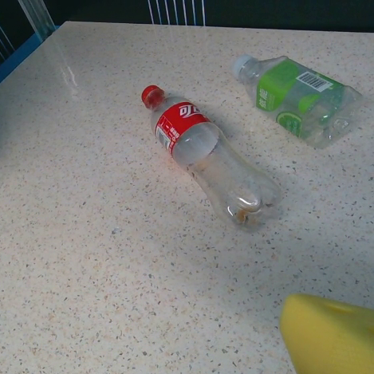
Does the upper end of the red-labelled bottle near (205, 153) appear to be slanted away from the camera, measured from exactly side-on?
Yes

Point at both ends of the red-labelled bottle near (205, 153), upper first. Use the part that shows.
(147, 86) and (264, 223)

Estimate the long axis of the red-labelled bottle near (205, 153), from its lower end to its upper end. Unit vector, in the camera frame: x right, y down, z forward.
(-0.53, -0.73, 0.44)

